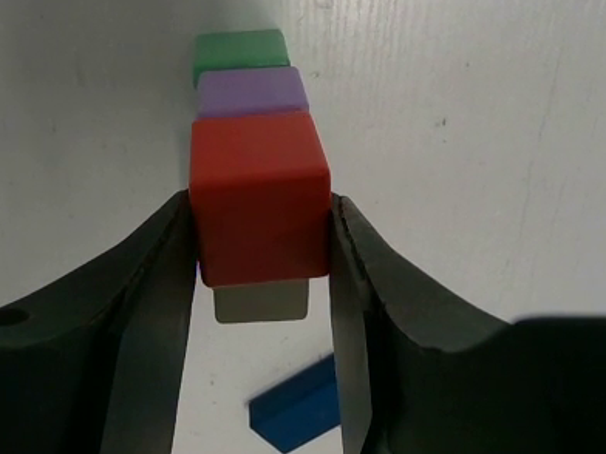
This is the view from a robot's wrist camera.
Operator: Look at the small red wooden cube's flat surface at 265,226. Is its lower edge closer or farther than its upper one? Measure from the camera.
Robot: Farther
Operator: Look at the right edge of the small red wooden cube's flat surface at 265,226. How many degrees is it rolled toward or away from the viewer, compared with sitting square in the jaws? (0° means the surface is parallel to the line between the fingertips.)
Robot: Away by 6 deg
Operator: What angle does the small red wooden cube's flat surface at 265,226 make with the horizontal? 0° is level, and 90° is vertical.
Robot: 1 deg
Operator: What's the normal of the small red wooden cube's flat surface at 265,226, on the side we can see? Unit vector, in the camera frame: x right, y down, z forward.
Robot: x=0.12, y=0.58, z=-0.81
